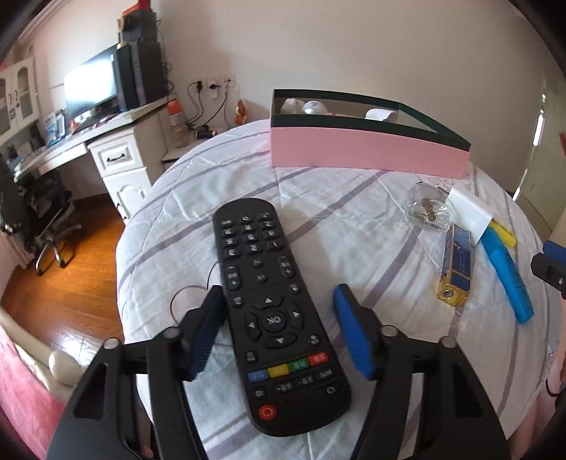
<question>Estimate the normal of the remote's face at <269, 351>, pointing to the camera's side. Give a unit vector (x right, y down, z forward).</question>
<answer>x=0.02, y=-0.72, z=-0.69</answer>
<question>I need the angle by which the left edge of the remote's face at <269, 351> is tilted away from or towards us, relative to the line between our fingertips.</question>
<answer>0°</answer>
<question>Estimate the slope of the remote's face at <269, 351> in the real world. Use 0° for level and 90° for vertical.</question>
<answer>1°</answer>
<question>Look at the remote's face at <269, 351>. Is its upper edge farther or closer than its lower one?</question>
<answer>Farther</answer>
